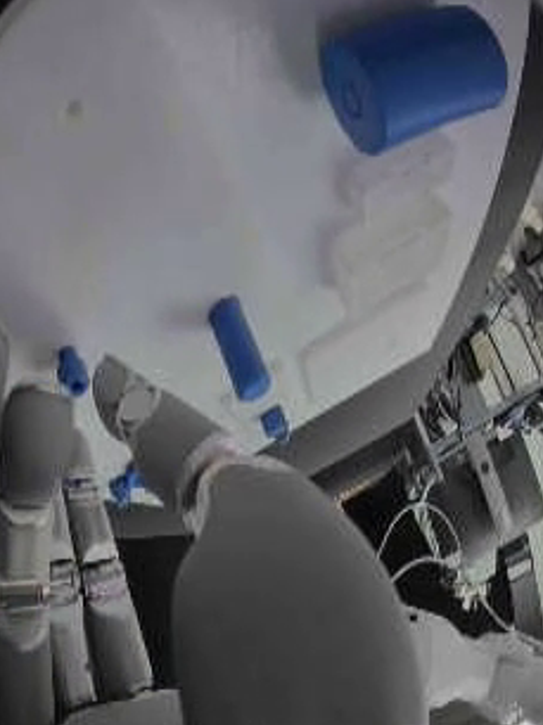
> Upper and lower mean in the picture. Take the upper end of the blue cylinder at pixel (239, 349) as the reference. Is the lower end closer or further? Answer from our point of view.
closer
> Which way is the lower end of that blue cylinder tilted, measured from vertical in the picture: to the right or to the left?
to the right
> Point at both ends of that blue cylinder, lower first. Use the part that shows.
(257, 397) and (220, 300)
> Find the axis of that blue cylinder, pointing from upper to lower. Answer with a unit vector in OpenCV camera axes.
[0.39, 0.82, -0.41]
